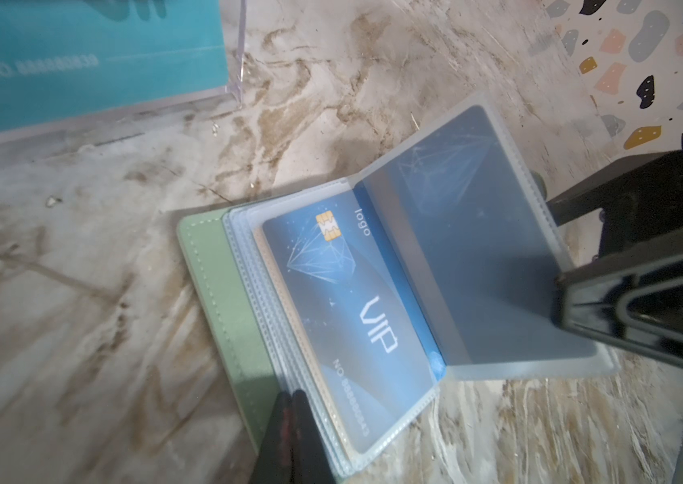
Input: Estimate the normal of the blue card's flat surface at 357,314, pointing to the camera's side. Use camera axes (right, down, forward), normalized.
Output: x=0.55, y=-0.29, z=-0.78
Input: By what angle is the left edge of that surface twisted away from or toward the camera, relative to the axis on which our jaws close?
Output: 23° toward the camera
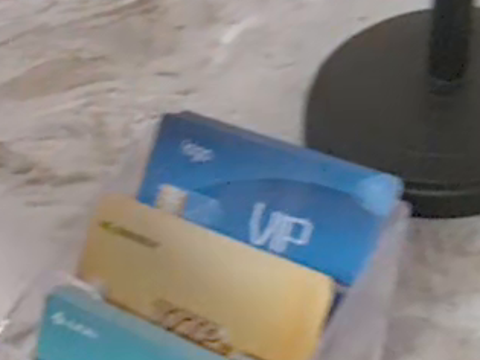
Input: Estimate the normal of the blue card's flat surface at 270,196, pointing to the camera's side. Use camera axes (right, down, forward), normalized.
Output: x=-0.46, y=-0.16, z=-0.87
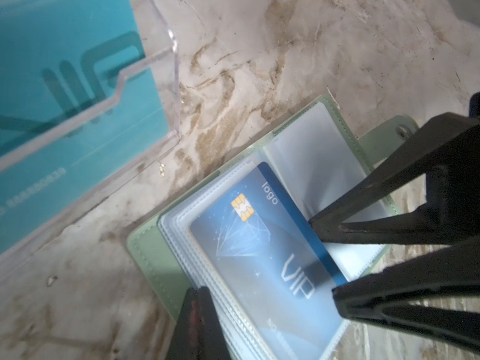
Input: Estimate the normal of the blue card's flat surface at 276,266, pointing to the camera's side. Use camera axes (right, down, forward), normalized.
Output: x=0.46, y=-0.23, z=-0.86
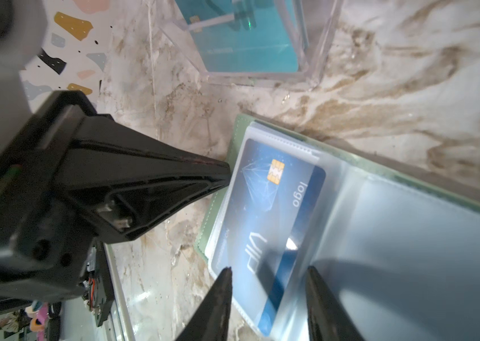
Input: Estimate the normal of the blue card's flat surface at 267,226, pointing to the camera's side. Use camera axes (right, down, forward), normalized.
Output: x=-0.73, y=-0.06, z=-0.68
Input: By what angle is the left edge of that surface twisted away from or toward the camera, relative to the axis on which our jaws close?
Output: 39° away from the camera
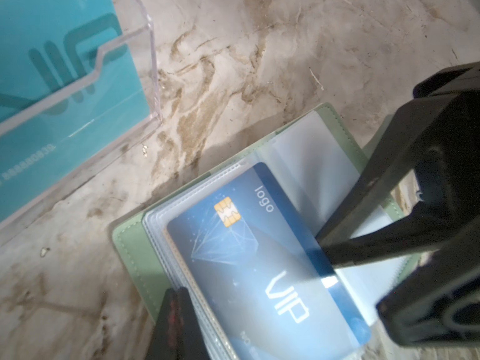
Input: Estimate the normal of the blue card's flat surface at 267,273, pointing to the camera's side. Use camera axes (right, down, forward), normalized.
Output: x=0.27, y=-0.14, z=-0.95
